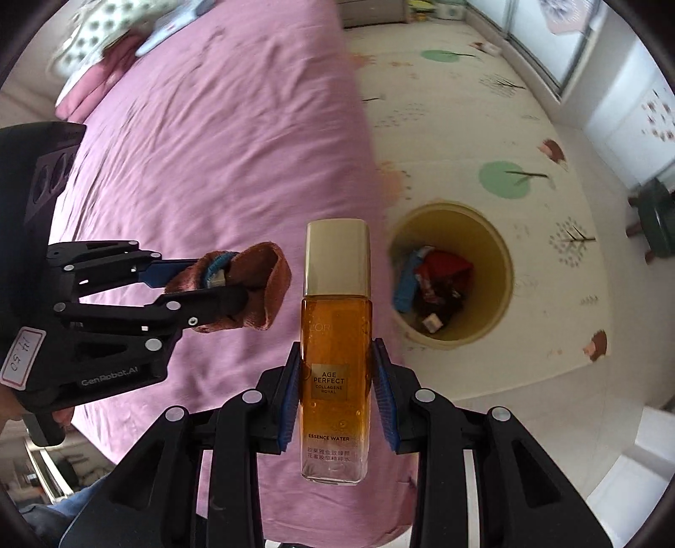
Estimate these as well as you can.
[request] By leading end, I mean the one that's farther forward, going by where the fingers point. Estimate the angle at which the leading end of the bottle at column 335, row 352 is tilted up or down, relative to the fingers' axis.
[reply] Up by 62°.
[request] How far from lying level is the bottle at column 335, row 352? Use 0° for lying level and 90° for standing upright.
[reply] 5°.
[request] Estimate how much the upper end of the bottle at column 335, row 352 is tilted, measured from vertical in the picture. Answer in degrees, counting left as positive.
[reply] 0
